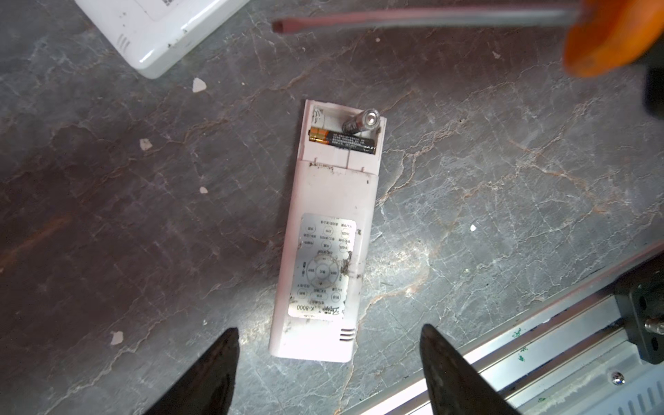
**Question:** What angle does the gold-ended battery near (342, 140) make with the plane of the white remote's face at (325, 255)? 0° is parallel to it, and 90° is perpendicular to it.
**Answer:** 2 degrees

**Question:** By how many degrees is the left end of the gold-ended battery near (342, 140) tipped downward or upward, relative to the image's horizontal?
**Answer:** 12 degrees up

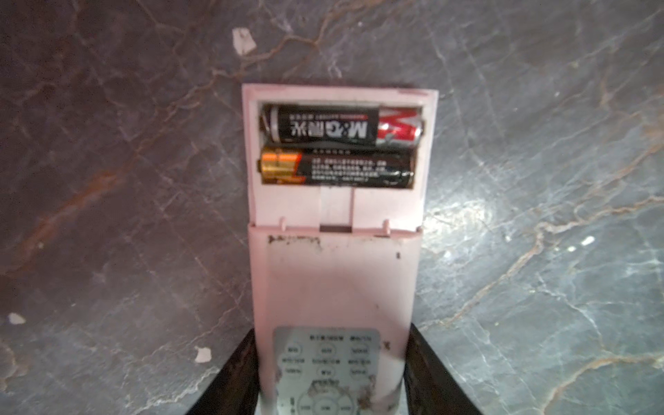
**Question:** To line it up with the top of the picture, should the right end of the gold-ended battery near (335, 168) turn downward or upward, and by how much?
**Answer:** turn it 1 degree up

